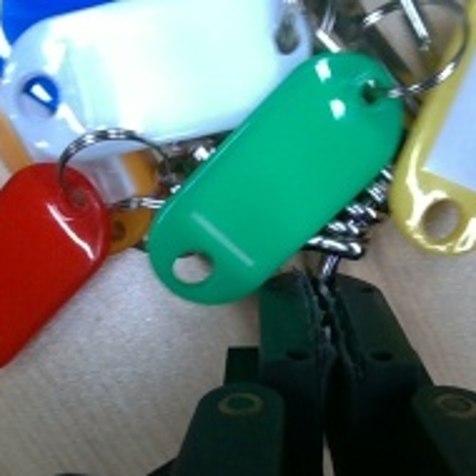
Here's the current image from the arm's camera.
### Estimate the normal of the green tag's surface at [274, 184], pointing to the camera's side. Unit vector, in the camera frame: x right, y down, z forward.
x=0.00, y=0.20, z=-0.98

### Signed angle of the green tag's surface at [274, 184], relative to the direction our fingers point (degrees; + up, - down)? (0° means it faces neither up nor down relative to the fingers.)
0

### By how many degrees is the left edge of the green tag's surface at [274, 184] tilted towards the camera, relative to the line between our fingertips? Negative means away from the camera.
3

